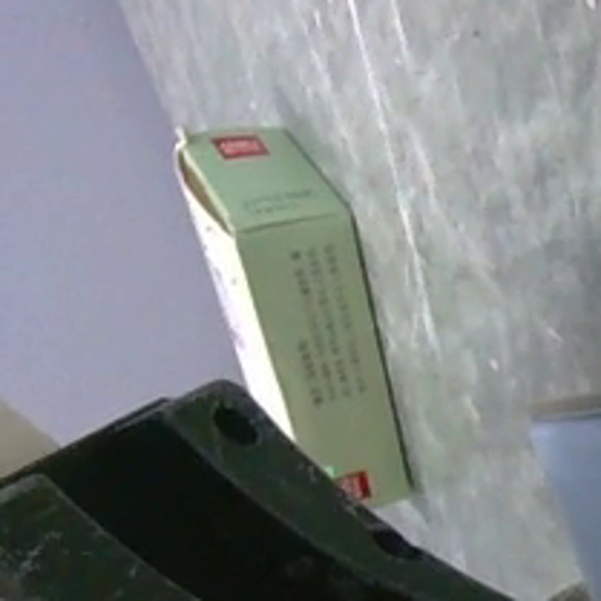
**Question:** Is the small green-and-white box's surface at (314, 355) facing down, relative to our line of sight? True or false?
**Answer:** True

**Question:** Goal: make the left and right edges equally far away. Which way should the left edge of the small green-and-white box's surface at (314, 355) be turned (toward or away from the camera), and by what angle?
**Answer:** Turn it away from the camera by 20 deg

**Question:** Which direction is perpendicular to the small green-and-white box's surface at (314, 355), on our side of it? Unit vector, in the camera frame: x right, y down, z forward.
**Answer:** [0.29, 0.47, -0.83]

